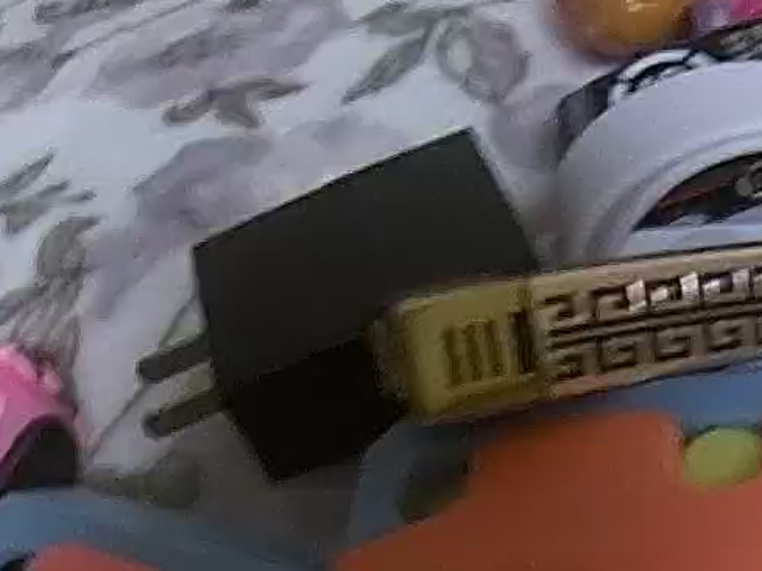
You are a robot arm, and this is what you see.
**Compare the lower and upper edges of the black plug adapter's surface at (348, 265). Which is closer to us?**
lower

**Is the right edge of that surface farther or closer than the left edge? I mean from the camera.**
closer

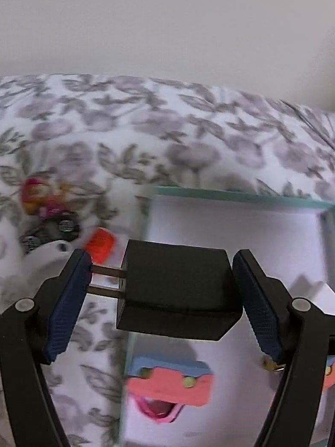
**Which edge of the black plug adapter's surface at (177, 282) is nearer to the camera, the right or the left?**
left

